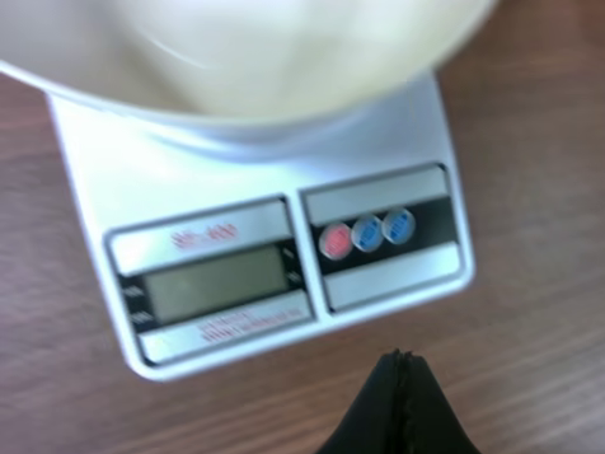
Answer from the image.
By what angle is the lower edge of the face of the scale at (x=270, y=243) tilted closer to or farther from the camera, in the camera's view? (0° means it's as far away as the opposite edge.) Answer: 5° farther.
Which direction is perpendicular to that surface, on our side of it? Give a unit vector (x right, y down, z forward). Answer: [0.07, 0.05, -1.00]
